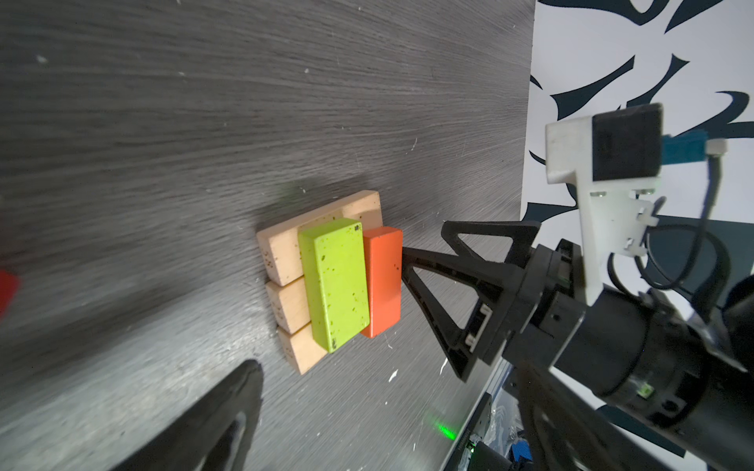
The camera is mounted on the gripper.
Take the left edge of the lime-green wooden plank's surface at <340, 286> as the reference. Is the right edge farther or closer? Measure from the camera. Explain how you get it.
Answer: Normal (right, down, forward): x=0.71, y=0.17, z=-0.69
Result: Farther.
